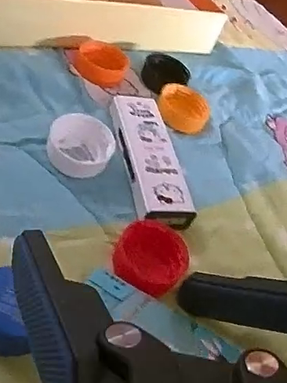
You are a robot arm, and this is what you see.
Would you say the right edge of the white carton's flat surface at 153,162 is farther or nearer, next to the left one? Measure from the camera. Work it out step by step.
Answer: Normal (right, down, forward): x=0.34, y=-0.64, z=-0.69
Result: farther
